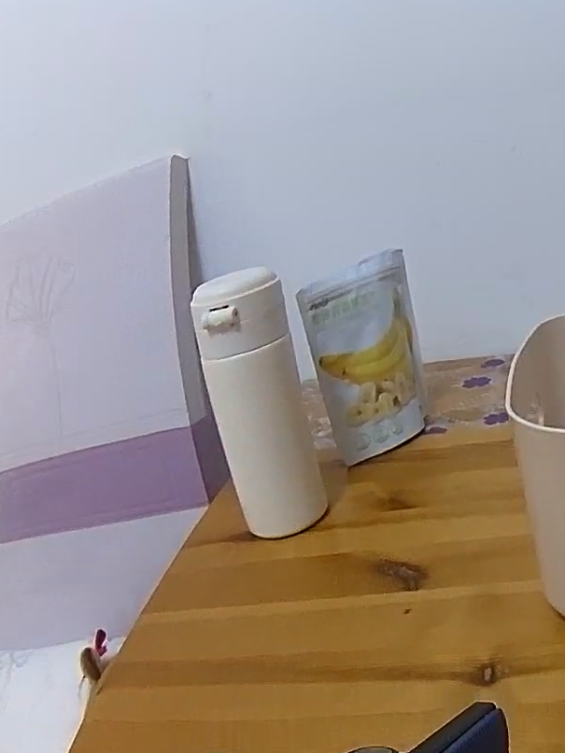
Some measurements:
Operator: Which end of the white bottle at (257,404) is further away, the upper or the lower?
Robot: Lower.
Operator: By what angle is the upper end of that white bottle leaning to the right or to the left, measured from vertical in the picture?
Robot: 14 deg left.
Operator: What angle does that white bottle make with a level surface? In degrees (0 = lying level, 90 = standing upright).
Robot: 88 deg.
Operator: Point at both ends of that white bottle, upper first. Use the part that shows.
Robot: (229,273) and (295,533)
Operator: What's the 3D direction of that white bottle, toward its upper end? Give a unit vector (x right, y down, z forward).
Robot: (-0.25, -0.92, -0.31)
